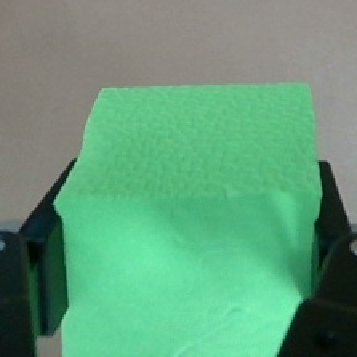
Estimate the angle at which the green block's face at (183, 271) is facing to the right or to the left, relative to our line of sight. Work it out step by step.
Normal (right, down, forward): [-0.07, 0.49, -0.87]
Result: to the left by 4°
